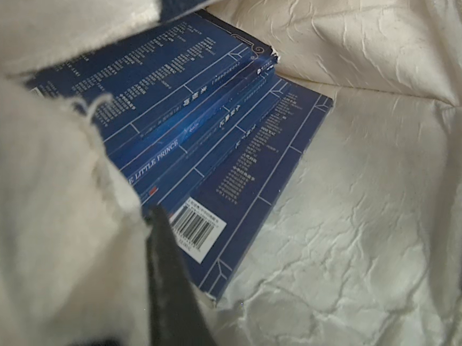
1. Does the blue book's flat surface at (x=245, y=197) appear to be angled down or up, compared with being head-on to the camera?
up
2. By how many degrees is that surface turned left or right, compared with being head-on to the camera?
right by 22°
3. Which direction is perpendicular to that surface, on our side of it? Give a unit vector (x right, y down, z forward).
[0.31, -0.44, -0.84]
